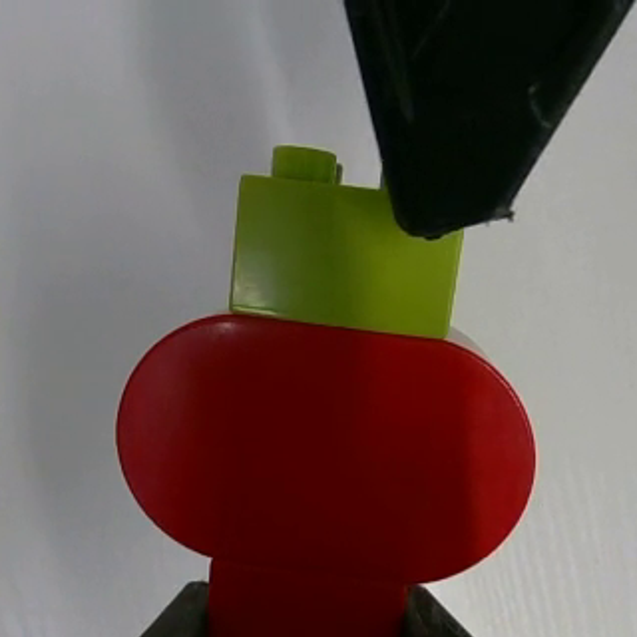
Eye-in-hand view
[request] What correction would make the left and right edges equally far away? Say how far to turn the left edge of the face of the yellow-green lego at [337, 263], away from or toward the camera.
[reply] Turn it toward the camera by 4 degrees
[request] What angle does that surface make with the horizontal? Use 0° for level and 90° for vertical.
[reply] 16 degrees
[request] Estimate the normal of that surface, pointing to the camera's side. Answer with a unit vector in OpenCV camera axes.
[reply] x=-0.09, y=0.06, z=-0.99
